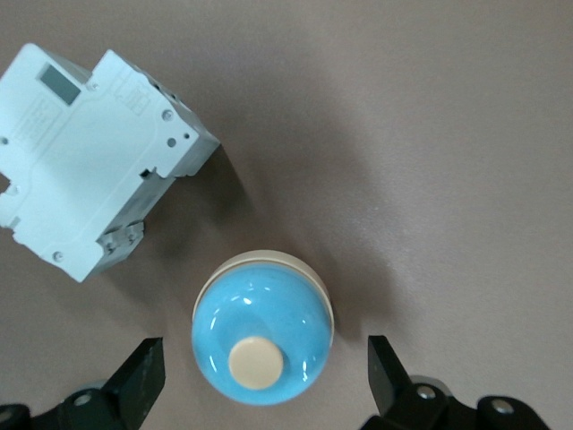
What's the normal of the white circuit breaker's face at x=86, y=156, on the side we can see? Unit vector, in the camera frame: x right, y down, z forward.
x=-0.02, y=0.12, z=-0.99
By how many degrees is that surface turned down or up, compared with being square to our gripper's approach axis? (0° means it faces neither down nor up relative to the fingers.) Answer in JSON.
{"direction": "down", "degrees": 1}
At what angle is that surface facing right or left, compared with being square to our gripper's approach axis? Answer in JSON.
{"direction": "left", "degrees": 2}
